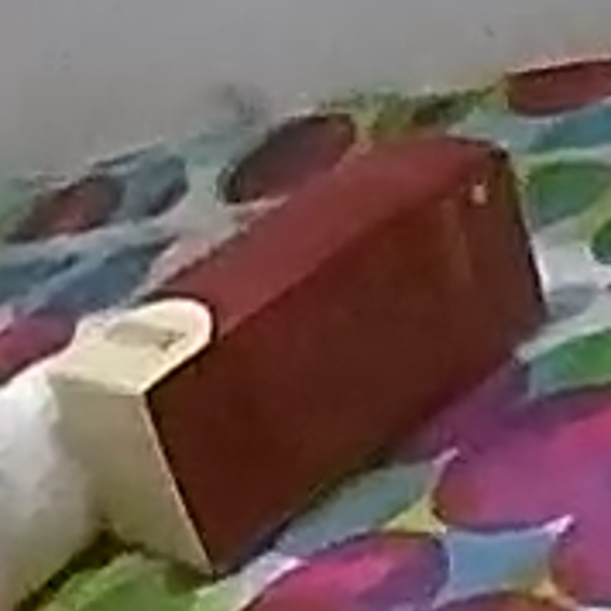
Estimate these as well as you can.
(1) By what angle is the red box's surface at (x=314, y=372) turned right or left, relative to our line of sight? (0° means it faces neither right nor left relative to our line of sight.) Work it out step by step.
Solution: Normal (right, down, forward): x=0.48, y=0.09, z=-0.87
Result: 29° right
